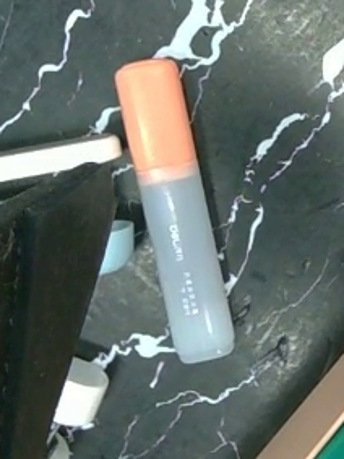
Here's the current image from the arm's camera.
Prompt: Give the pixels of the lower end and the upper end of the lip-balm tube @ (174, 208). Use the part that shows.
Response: (209, 360) and (141, 61)

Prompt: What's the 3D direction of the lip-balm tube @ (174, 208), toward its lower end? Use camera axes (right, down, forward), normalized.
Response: (0.23, 0.95, 0.23)

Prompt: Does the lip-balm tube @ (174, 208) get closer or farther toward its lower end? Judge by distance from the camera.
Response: Farther.

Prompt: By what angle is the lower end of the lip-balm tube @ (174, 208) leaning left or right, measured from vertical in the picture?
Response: 13 degrees right.

